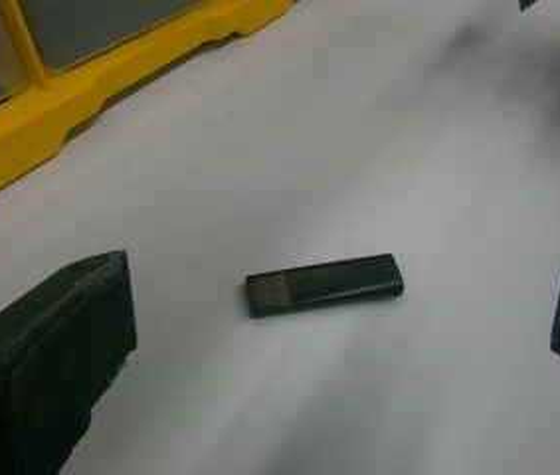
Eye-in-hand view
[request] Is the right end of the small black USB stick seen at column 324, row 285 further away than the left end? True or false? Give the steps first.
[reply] Ends: right column 401, row 275; left column 247, row 295
Axis, left to right (right, down, forward): [0.98, -0.11, 0.15]
Result: true
